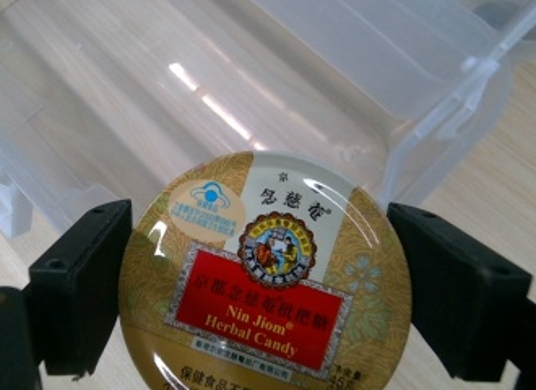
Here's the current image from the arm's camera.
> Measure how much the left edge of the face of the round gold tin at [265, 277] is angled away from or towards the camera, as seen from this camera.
Towards the camera by 4 degrees
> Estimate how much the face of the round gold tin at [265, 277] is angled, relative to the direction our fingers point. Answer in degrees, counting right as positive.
-4
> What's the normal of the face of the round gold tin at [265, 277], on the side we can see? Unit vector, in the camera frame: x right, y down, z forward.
[0.07, -0.08, -0.99]
